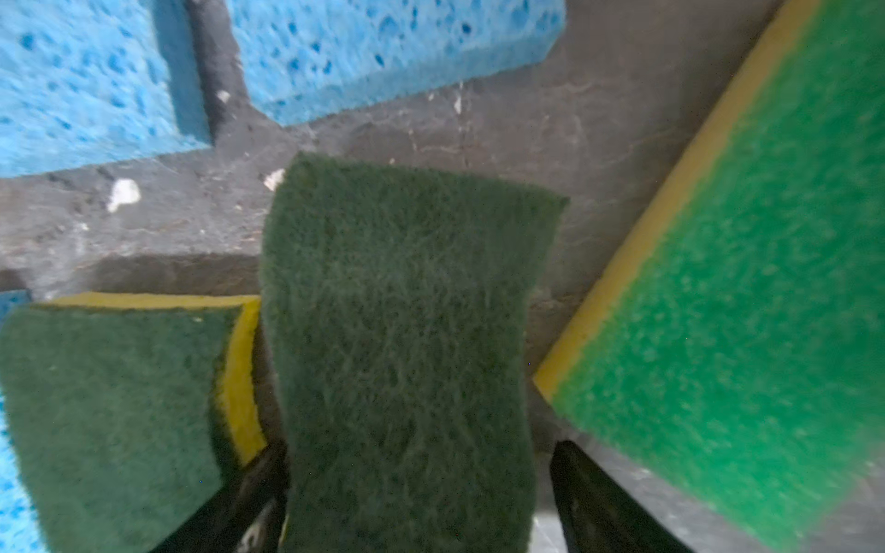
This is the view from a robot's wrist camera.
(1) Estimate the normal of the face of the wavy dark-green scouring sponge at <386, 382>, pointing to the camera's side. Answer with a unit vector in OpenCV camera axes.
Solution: [-0.02, 0.11, -0.99]
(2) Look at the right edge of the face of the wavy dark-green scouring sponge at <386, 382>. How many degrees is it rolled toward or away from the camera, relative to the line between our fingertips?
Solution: 5° toward
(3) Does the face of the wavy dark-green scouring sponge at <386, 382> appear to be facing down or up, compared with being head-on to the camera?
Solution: down
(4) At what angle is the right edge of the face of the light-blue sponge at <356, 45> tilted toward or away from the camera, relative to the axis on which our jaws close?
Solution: 5° toward
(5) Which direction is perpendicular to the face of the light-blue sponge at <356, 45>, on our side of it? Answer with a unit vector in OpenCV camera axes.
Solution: [-0.02, 0.18, -0.98]
